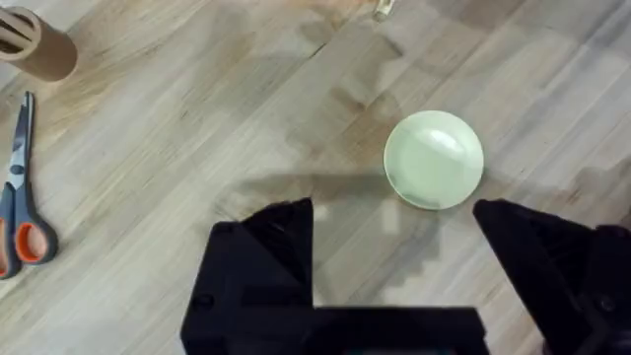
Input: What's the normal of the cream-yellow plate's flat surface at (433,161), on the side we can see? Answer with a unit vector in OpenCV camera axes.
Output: (-0.02, -0.06, -1.00)
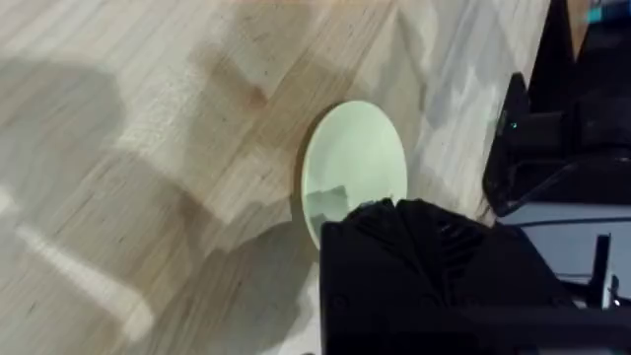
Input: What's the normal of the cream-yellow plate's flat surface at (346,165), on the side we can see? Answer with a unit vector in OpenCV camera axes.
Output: (0.71, 0.05, -0.71)
